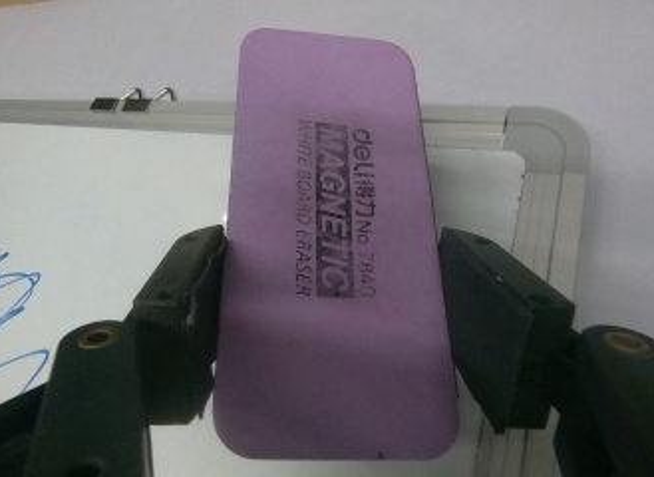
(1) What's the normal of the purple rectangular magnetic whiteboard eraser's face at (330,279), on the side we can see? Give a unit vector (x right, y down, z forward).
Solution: x=0.12, y=-0.36, z=-0.92
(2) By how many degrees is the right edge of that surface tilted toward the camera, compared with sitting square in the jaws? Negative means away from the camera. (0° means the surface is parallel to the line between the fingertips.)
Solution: -2
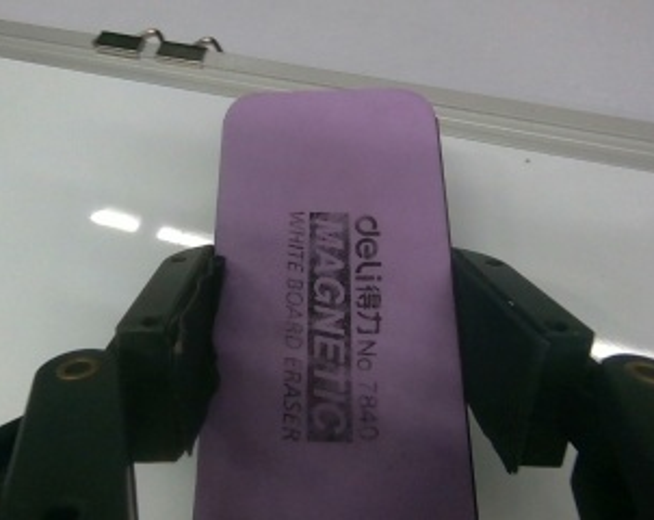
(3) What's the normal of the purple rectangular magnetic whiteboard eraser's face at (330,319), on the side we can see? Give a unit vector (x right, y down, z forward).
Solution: x=0.02, y=-0.31, z=-0.95
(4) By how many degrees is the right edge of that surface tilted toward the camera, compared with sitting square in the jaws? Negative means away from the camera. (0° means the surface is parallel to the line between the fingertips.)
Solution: 4
